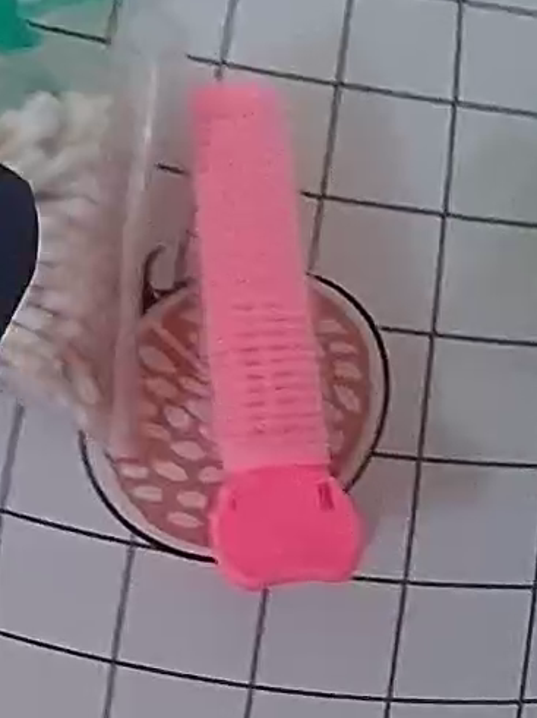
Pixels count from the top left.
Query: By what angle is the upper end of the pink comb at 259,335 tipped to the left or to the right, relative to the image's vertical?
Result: Left by 6°
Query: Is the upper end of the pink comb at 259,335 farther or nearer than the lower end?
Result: Farther
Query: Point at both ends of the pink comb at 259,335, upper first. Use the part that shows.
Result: 236,81 and 291,585
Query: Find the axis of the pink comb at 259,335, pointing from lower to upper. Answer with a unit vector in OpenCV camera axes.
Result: x=-0.10, y=-0.98, z=0.14
